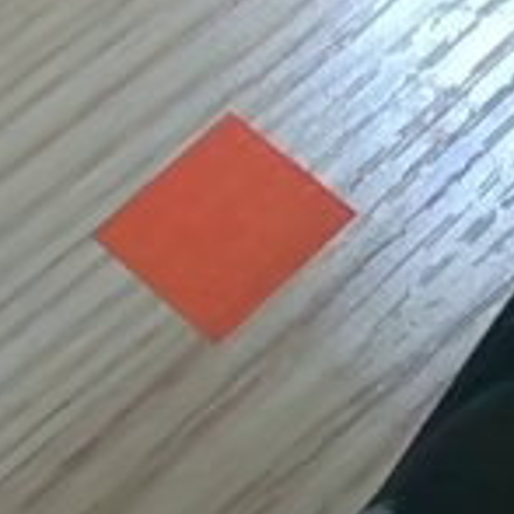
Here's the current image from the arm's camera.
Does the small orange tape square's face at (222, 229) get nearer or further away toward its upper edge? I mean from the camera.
Further away.
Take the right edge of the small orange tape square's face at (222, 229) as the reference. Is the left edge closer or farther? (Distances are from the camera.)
Farther.
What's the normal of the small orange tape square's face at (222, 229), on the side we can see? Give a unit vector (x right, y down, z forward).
[-0.26, -0.37, -0.89]
